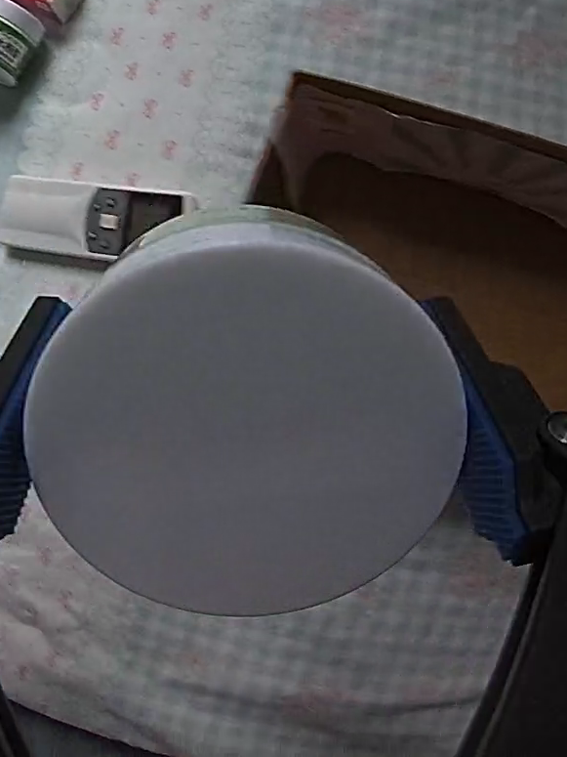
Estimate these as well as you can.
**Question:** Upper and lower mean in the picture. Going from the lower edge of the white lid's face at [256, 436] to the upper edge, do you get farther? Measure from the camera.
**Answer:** No

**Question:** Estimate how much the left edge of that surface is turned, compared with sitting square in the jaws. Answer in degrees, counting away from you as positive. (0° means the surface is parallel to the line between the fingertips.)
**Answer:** -1

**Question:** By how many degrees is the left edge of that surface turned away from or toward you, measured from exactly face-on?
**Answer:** 3 degrees toward me

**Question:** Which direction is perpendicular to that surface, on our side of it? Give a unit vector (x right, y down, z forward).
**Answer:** [0.09, 0.31, -0.95]

